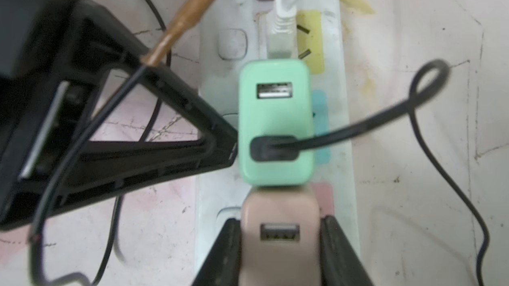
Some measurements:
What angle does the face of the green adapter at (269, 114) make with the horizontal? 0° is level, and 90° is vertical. 8 deg
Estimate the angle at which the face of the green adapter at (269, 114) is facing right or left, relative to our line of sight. Left by 9 deg
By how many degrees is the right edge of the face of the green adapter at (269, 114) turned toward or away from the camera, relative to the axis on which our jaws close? Toward by 7 deg
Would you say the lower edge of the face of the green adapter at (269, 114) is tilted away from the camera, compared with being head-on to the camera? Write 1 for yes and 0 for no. 0
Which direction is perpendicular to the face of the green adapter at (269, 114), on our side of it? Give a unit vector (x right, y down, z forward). (-0.20, -0.08, -0.98)
